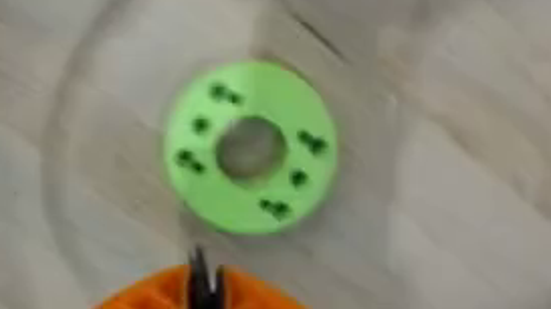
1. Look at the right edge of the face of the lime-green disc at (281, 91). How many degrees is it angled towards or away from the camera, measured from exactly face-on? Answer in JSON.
{"direction": "away", "degrees": 6}
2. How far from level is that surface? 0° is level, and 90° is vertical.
0°
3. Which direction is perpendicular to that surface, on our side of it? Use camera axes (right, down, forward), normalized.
x=0.09, y=0.18, z=-0.98
